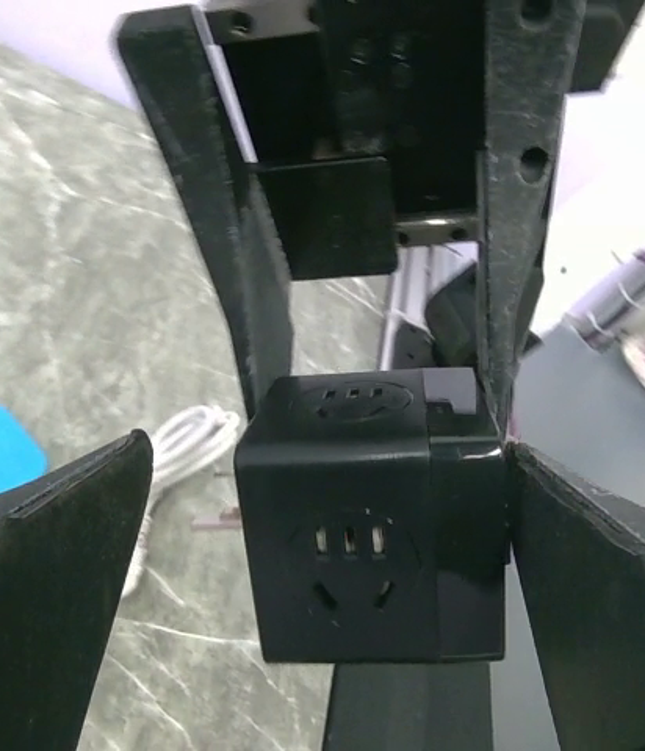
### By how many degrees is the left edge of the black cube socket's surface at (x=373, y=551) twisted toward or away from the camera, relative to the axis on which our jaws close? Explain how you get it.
Normal (right, down, forward): x=-0.06, y=0.25, z=-0.97
Line between the fingertips: x=1.00, y=0.01, z=-0.05
Result: 0 deg.

